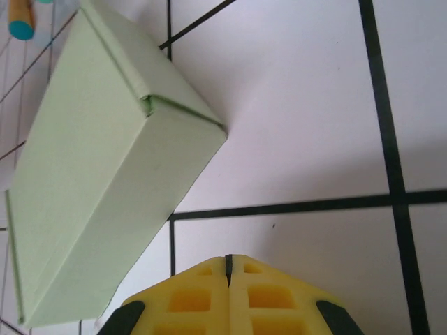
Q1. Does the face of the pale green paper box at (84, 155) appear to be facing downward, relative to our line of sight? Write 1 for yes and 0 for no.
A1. 0

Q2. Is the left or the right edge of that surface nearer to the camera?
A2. Right

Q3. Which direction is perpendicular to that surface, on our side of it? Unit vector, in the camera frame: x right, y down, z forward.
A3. (-0.64, -0.12, -0.76)

